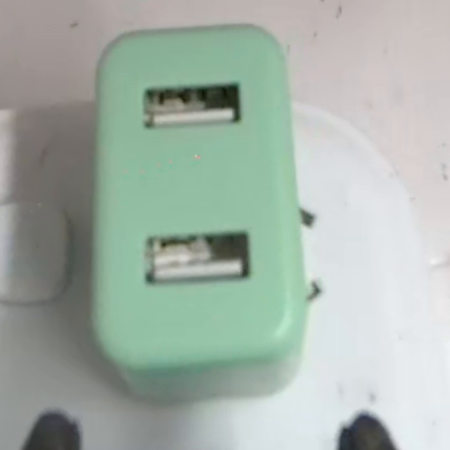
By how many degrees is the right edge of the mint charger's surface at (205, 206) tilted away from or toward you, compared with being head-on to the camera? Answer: toward by 1 degree
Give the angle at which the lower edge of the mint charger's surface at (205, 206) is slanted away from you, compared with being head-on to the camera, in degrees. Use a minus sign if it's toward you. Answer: -13
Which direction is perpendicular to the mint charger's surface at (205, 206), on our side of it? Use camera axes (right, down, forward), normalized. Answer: [0.00, -0.20, -0.98]
